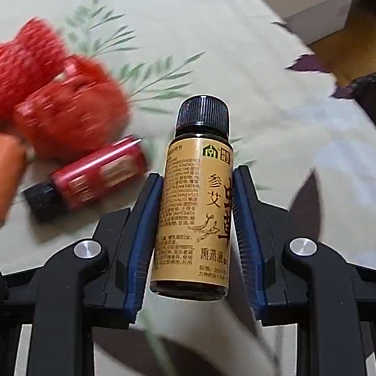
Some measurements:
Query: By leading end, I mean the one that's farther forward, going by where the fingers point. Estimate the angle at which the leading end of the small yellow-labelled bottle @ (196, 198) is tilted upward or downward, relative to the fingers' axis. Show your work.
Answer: Ends: upper (206, 95); lower (186, 299)
Axis, lower to upper (right, down, forward): [0.11, -0.93, 0.36]
Fingers: [0.01, -0.51, 0.86]
Result: 38 degrees upward
